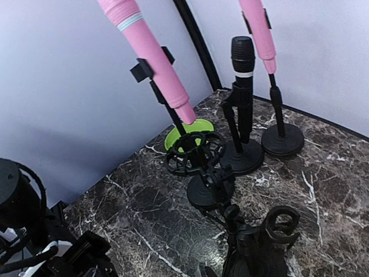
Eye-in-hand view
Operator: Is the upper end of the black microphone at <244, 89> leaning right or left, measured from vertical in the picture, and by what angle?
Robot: 2 deg left
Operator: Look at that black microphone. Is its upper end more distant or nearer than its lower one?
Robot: nearer
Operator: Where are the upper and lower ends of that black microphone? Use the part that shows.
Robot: <241, 36> and <244, 143>
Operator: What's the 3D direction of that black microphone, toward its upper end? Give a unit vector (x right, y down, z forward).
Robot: x=-0.15, y=-0.77, z=-0.62
